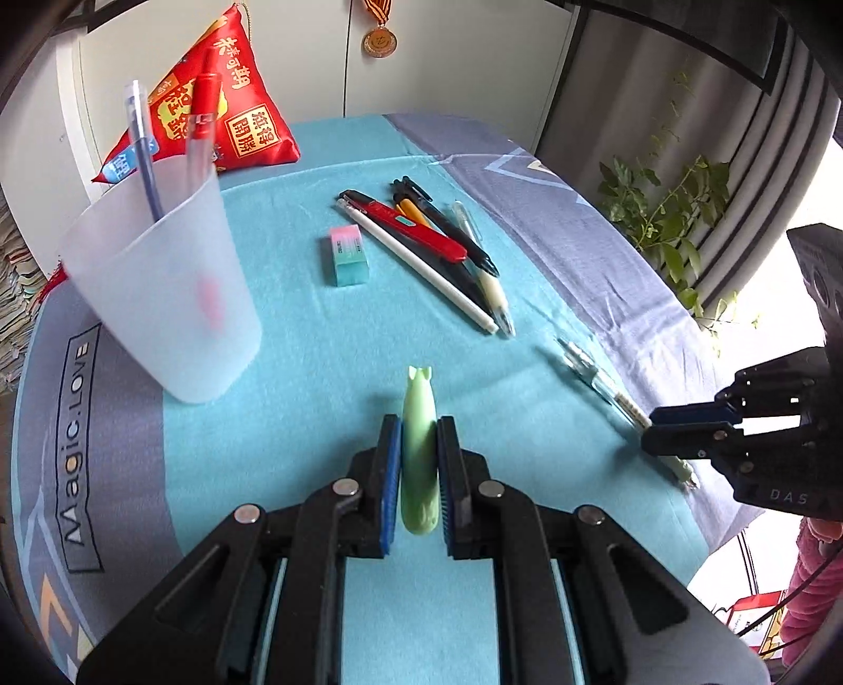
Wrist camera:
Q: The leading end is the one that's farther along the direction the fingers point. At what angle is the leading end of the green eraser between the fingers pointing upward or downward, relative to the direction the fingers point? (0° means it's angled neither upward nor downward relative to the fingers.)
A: up by 44°
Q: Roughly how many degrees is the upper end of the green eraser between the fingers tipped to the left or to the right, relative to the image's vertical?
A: left by 1°
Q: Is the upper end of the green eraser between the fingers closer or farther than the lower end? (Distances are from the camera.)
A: farther
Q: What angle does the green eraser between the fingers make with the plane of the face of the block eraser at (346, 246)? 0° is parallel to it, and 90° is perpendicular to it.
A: 4°
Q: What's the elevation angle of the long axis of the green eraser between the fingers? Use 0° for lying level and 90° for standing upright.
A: 3°
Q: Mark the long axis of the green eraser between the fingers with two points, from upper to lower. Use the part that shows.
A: (417, 366) and (420, 534)
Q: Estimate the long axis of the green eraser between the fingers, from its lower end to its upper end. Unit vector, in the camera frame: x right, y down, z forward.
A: (-0.01, -0.86, 0.51)
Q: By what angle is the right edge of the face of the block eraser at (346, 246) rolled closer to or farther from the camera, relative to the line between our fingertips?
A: farther by 8°
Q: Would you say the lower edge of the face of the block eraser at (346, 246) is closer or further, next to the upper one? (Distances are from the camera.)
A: closer
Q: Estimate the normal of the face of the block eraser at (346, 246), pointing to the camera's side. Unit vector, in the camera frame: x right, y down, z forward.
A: (0.14, -0.56, -0.81)
